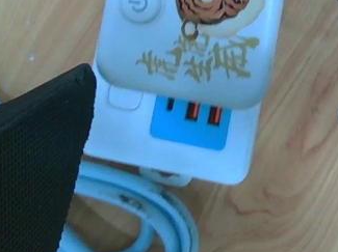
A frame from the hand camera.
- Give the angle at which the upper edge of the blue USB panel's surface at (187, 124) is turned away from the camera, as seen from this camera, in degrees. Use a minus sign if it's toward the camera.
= -4
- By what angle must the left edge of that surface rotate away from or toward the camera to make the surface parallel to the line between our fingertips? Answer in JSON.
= {"turn": "toward", "degrees": 4}
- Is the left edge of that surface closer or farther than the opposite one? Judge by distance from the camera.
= Farther
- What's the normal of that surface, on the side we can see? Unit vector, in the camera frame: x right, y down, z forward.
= (-0.20, 0.08, -0.98)
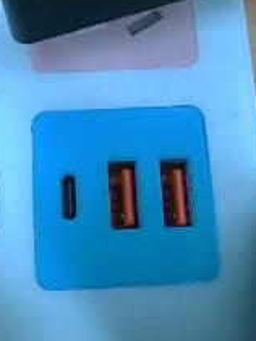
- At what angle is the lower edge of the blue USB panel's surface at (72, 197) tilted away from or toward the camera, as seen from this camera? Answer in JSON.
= {"direction": "toward", "degrees": 11}
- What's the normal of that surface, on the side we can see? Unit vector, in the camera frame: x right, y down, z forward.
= (0.09, -0.23, -0.97)
